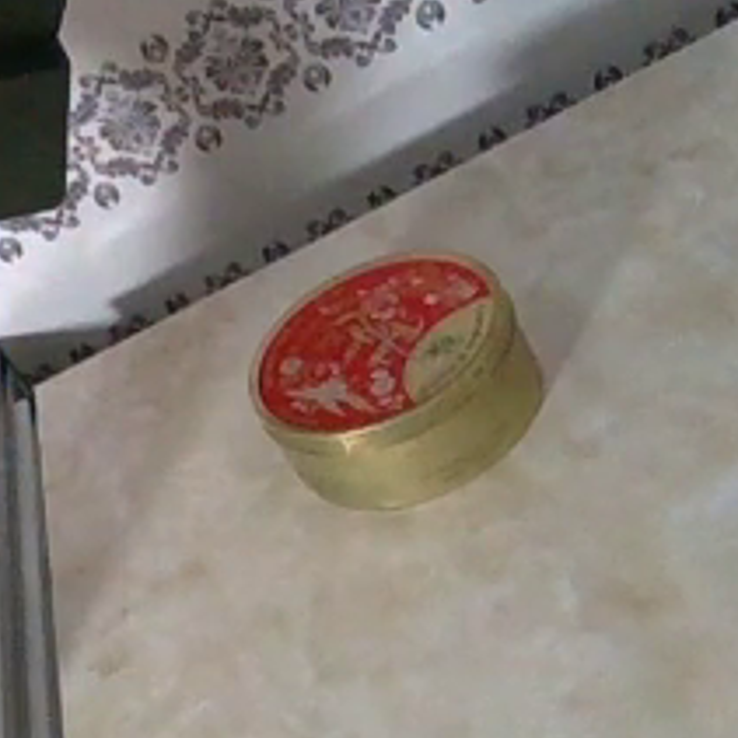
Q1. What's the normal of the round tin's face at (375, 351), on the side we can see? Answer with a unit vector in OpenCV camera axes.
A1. x=-0.37, y=-0.71, z=-0.60

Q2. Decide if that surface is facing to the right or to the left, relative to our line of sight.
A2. left

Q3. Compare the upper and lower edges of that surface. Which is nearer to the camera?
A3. the lower edge

